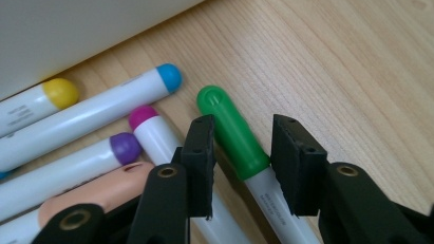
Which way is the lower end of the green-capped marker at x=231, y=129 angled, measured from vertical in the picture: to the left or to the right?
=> To the right
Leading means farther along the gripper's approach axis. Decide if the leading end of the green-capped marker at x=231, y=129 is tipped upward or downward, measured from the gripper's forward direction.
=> Upward
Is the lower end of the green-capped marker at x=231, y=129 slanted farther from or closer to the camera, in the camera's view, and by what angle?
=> 8 degrees closer to the camera
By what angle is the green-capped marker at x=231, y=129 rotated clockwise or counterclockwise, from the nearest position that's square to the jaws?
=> 34 degrees counterclockwise
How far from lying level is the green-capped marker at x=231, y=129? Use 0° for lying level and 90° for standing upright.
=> 2 degrees
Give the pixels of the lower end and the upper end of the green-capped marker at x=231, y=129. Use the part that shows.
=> x=257, y=173 and x=206, y=86
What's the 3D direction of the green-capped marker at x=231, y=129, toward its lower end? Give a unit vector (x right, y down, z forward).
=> (0.49, 0.85, -0.20)
